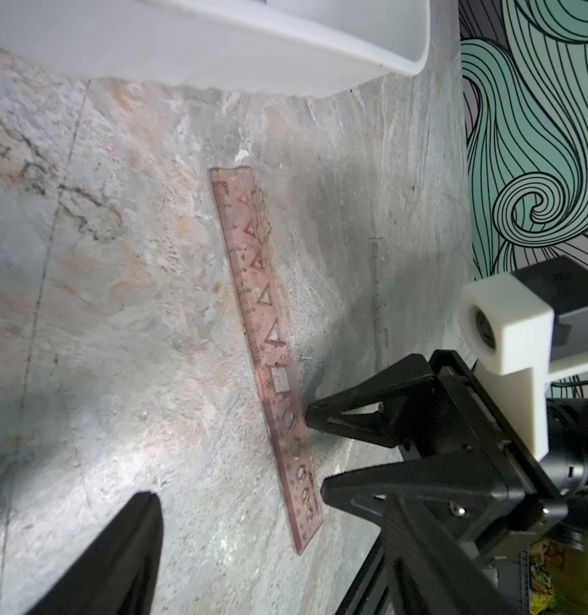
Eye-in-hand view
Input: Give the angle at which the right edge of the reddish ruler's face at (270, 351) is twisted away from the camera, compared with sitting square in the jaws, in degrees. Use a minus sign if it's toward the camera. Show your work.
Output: Normal (right, down, forward): x=0.79, y=-0.02, z=-0.61
Line between the fingertips: x=1.00, y=0.00, z=0.06
Result: 49
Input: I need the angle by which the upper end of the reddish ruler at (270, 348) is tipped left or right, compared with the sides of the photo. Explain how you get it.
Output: Ends: upper (229, 165); lower (314, 550)
Result: 12 degrees left
